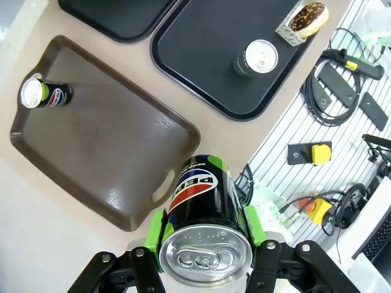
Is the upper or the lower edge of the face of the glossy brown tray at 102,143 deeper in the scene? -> The lower edge.
